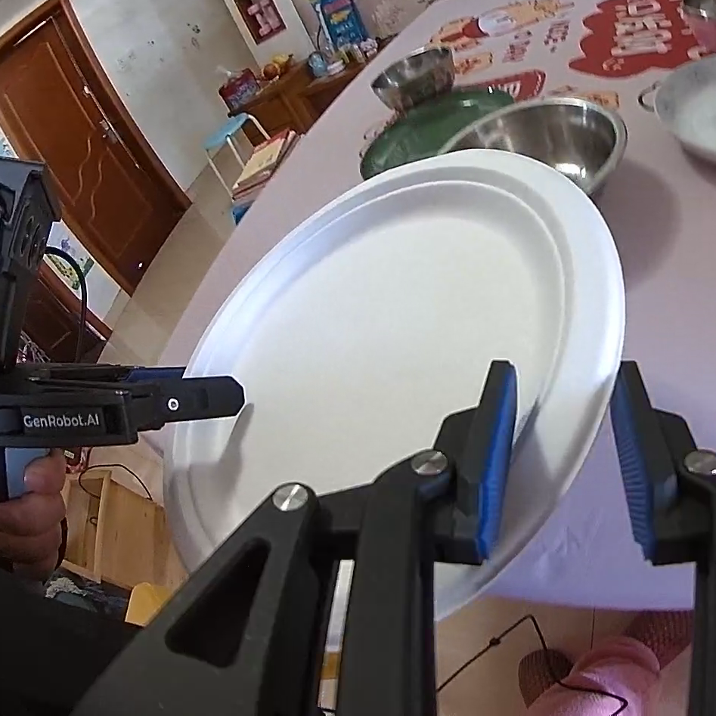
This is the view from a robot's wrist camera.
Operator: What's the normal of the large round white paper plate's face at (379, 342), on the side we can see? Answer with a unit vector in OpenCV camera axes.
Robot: [-0.58, -0.49, -0.65]
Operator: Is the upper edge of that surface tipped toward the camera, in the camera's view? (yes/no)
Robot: No.
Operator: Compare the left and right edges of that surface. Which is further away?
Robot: Left.
